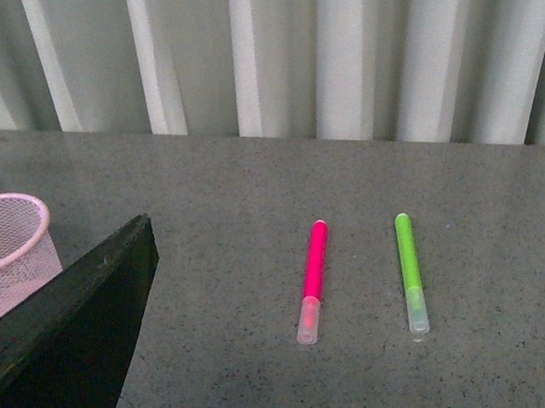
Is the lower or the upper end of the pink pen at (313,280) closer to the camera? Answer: The lower end.
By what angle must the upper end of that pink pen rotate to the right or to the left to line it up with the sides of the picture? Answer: Turn it to the left by 7 deg.
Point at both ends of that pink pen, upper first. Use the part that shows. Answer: (320,220) and (306,344)
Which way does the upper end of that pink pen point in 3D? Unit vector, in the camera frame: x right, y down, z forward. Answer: (0.16, -0.65, 0.74)
